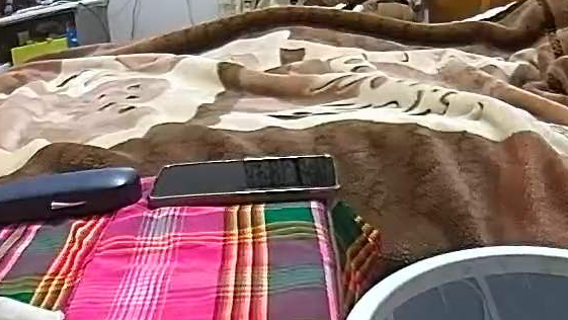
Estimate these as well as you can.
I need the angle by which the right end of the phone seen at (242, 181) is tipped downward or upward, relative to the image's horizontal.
up by 3°
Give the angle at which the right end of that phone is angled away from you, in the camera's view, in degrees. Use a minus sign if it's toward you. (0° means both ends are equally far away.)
-6
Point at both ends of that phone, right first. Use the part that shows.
(337, 177) and (147, 187)
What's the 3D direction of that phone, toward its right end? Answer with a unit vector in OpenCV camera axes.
[1.00, -0.04, -0.04]
